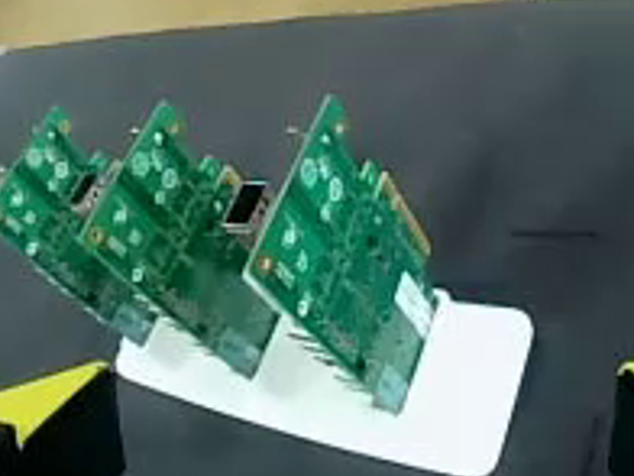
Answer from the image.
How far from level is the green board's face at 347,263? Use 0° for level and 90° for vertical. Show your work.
Normal (right, down, forward): x=0.83, y=0.09, z=-0.56
Up: x=-0.43, y=-0.54, z=-0.72
Result: 90°
